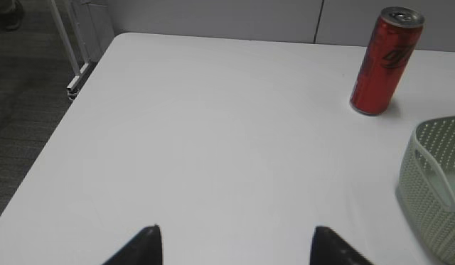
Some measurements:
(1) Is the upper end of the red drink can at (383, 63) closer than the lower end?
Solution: Yes
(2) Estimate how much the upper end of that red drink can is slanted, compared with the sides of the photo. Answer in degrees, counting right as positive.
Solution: 20
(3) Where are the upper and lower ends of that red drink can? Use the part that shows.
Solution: (404, 7) and (364, 113)
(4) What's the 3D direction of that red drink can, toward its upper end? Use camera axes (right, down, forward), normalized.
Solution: (-0.02, -0.70, -0.71)
